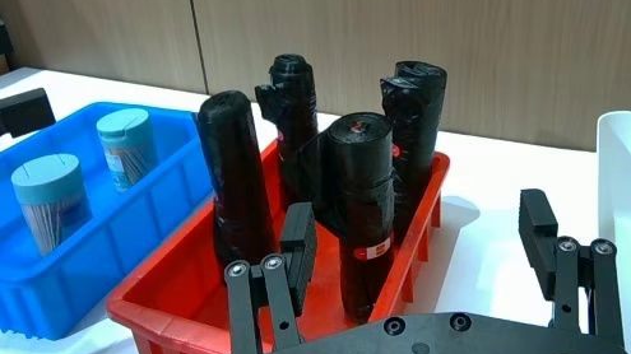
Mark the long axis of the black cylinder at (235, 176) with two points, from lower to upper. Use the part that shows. (250, 264) and (220, 92)
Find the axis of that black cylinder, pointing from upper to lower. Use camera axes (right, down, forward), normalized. x=0.11, y=0.85, z=0.52
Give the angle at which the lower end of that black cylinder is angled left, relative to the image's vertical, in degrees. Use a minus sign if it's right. -10
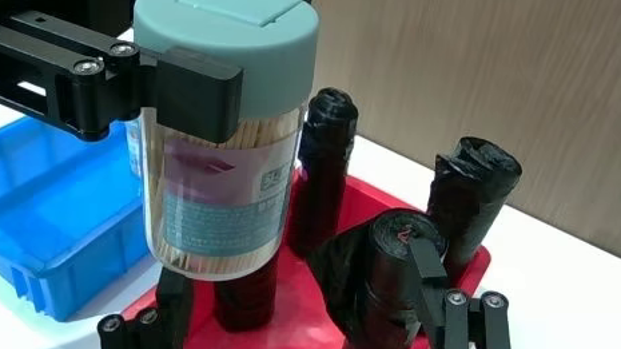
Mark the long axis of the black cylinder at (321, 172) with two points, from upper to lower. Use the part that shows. (337, 89) and (305, 258)
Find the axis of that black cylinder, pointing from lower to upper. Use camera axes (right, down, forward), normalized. x=0.14, y=-0.78, z=-0.61
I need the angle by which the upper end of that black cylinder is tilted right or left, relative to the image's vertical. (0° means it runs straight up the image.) Right by 11°
